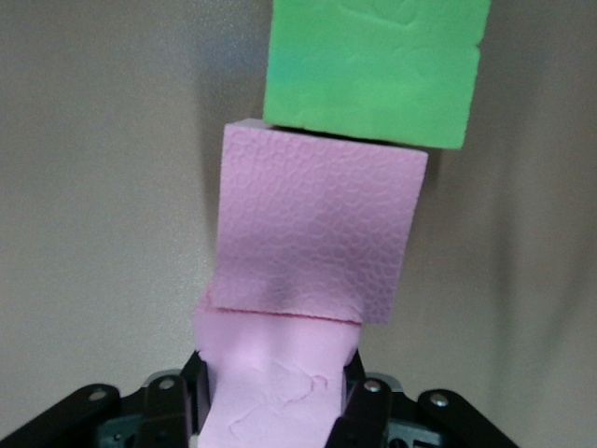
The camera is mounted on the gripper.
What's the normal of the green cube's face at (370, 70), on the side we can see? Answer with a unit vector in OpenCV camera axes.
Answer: [0.03, 0.22, -0.97]
